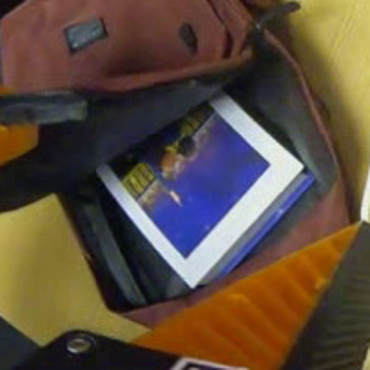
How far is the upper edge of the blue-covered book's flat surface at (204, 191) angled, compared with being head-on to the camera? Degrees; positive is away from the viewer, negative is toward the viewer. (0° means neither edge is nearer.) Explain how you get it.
Normal (right, down, forward): x=-0.58, y=-0.10, z=-0.81
Result: 6
